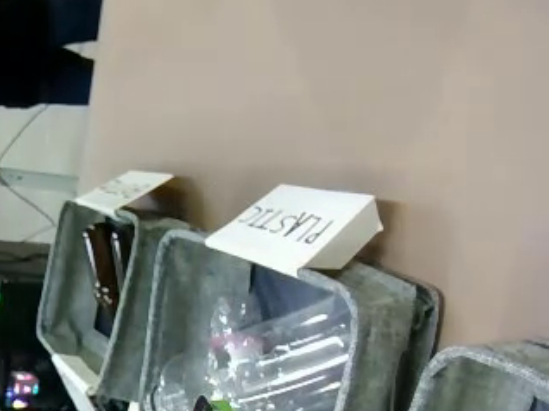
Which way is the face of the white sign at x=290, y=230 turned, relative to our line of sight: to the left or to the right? left
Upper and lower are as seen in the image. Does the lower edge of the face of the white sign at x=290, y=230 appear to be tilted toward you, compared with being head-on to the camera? yes
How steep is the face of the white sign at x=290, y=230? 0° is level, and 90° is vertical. 50 degrees
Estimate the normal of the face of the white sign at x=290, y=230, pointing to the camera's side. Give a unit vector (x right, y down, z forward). [-0.37, -0.83, -0.42]
